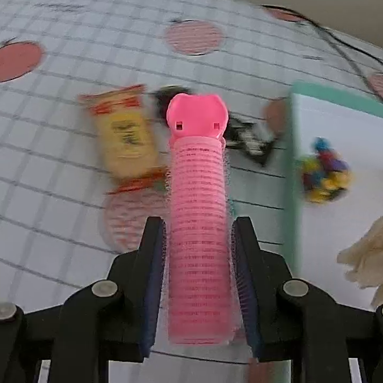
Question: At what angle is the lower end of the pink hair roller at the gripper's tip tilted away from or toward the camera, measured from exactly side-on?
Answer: 18° toward

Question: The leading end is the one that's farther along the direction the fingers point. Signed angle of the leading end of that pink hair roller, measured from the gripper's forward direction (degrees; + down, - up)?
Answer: -46

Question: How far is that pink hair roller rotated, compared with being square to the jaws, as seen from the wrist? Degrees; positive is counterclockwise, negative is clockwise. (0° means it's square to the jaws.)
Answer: 3

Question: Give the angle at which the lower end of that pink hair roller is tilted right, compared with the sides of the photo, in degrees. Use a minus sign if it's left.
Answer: 2

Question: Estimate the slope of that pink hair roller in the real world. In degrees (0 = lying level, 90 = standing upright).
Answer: 8°

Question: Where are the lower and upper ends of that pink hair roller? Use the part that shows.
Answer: (203, 344) and (192, 93)

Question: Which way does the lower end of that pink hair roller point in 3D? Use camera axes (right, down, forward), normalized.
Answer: (0.03, 0.94, -0.34)

